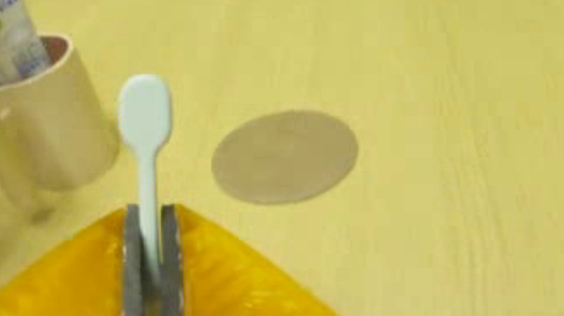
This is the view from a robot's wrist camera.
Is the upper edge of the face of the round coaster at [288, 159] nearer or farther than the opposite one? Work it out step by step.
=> Normal (right, down, forward): x=-0.16, y=-0.69, z=-0.70
Result: Farther.
